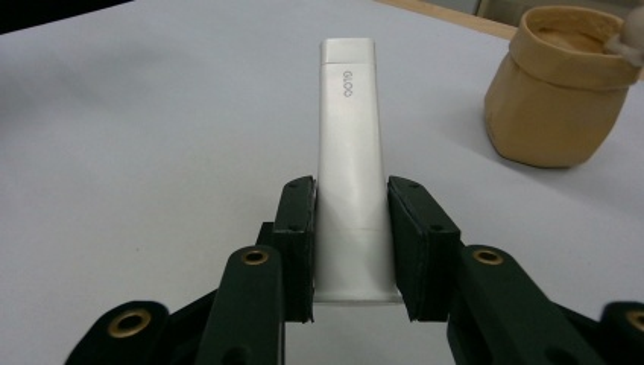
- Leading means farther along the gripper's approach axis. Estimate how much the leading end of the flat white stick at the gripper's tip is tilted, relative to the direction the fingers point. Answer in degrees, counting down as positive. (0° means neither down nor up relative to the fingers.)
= -50
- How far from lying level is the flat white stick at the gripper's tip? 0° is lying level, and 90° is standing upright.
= 21°
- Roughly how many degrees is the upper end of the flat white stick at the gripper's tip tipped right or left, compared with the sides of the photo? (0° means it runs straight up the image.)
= 1° left
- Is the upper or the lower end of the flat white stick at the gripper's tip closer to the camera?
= lower
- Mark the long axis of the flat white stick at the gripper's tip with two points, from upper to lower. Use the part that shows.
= 347,37 and 353,301
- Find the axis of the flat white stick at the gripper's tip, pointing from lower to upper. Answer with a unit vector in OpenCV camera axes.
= [0.01, -0.93, 0.38]
